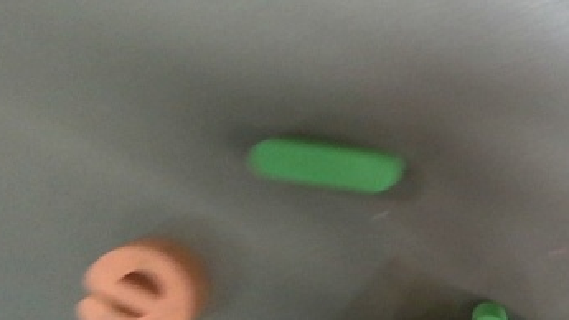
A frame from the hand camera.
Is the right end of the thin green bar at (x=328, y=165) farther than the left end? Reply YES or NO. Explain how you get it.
Ends: right (x=404, y=176); left (x=248, y=154)
Axis, left to right (right, down, forward): [0.93, 0.15, -0.34]
Result: NO
